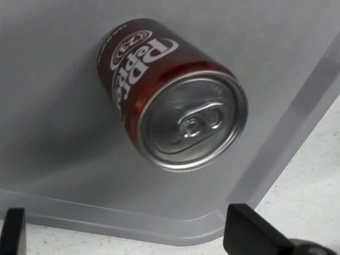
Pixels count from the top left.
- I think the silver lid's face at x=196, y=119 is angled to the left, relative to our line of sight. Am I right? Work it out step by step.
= Normal (right, down, forward): x=0.32, y=0.43, z=-0.84
Result: no
